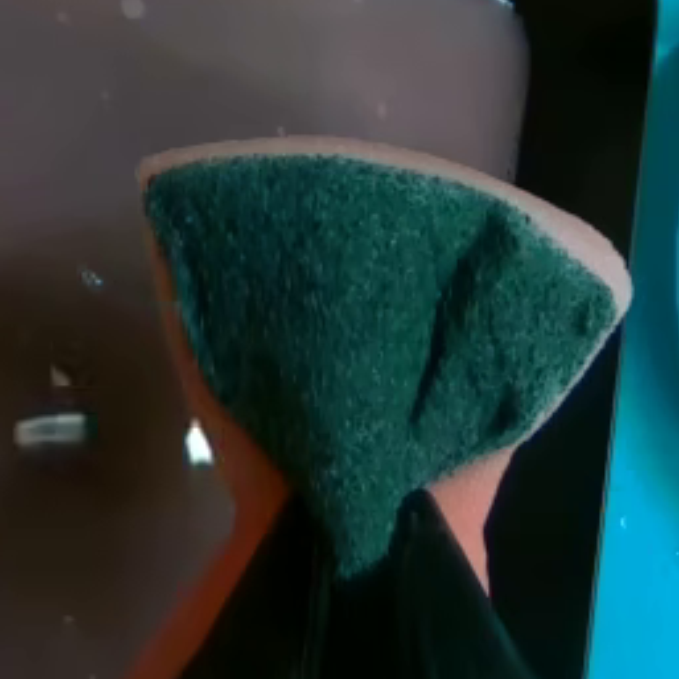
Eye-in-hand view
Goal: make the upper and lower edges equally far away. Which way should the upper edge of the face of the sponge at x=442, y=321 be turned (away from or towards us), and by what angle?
turn it away from us by 4°

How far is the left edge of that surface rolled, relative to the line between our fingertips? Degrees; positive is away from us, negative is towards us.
-4

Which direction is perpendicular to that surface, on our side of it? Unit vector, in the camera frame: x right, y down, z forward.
(0.06, 0.09, -0.99)

